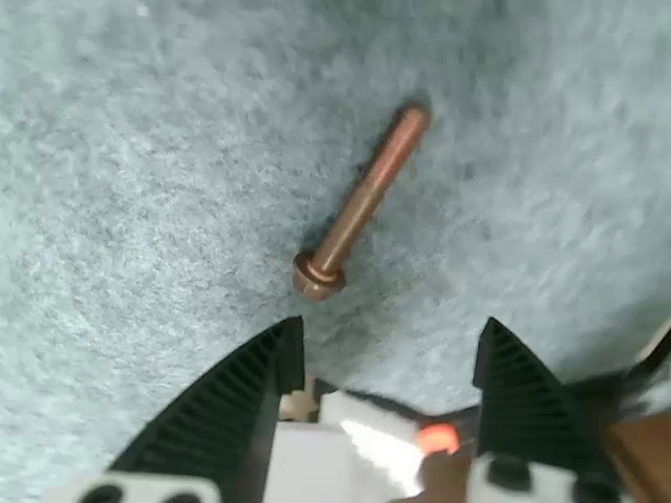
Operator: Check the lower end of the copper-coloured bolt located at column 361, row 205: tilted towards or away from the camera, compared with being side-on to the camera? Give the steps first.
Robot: Ends: lower column 304, row 296; upper column 422, row 107
Axis, upper to lower (right, down, forward): (-0.47, 0.74, 0.48)
Result: away
